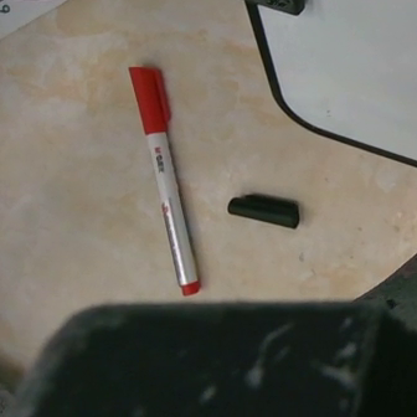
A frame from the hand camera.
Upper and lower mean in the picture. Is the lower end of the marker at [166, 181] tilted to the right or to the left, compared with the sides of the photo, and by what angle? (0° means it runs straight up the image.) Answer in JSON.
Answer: {"direction": "right", "degrees": 11}
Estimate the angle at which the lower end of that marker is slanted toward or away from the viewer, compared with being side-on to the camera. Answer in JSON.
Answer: {"direction": "none", "degrees": 0}
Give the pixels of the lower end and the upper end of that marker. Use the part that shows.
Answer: [189, 295] and [144, 66]
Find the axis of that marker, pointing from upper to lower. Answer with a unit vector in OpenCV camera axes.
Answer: (0.20, 0.98, 0.05)
